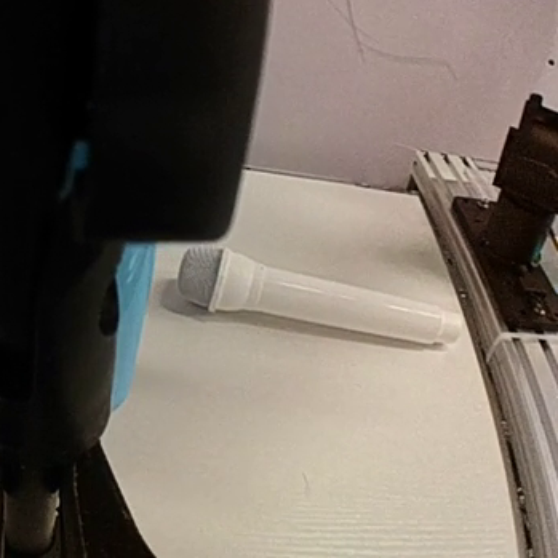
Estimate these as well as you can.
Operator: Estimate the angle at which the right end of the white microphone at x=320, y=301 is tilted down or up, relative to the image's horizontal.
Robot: 12° down.
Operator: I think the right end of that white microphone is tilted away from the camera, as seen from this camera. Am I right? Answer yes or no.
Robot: Yes.
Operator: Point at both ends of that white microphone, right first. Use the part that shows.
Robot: x=462, y=329 and x=180, y=269
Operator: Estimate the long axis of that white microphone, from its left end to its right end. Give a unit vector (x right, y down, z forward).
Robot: x=0.96, y=0.22, z=0.17
